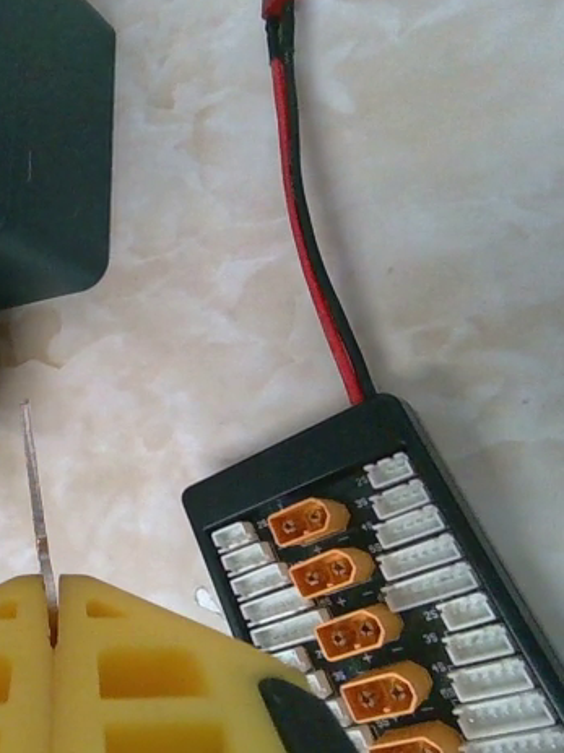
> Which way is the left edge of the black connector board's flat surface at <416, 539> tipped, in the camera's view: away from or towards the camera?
Away
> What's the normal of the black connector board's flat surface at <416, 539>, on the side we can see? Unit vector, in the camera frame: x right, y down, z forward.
x=-0.37, y=-0.16, z=-0.92
